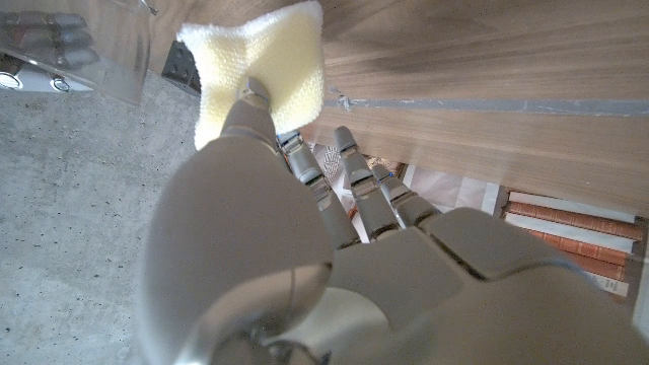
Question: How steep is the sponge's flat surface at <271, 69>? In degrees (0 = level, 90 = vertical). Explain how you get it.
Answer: Normal (right, down, forward): (0.12, 0.50, -0.86)
Up: (-0.36, 0.93, -0.01)
Result: 64°

